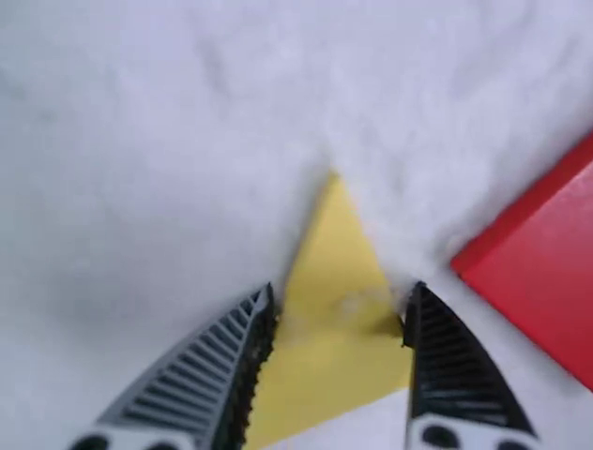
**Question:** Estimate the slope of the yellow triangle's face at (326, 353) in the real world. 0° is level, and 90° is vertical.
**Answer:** 2°

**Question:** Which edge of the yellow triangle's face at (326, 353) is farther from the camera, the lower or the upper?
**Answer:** Lower

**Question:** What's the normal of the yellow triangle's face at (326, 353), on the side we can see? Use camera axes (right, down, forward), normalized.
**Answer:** [0.00, 0.36, -0.93]

